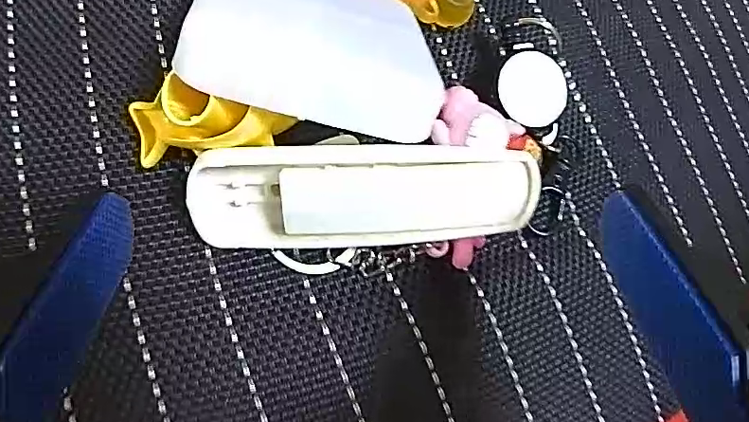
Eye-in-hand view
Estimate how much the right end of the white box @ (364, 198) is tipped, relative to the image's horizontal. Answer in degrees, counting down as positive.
-1

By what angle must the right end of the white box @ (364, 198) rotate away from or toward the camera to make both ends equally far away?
turn it toward the camera by 2 degrees

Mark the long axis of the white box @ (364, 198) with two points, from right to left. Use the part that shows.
(542, 188) and (186, 197)

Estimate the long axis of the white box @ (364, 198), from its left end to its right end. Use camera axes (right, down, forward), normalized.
(1.00, -0.03, 0.05)

